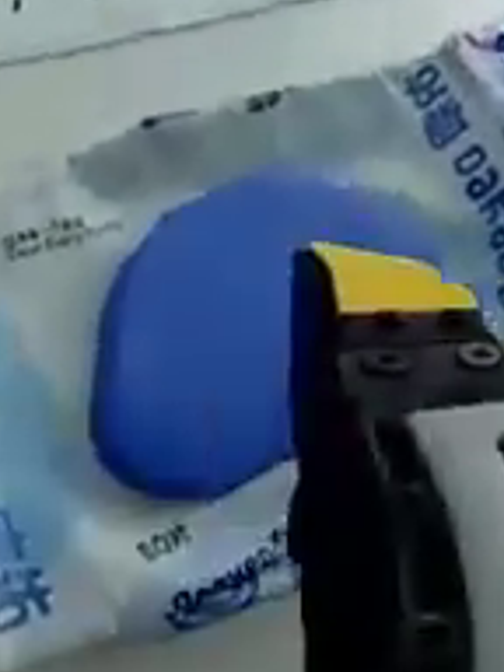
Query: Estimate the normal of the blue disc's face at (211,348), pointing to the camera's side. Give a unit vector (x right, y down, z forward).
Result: x=0.46, y=-0.30, z=-0.83
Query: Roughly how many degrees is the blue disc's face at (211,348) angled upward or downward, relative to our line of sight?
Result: 18° up
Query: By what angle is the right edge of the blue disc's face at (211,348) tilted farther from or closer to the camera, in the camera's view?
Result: 26° farther
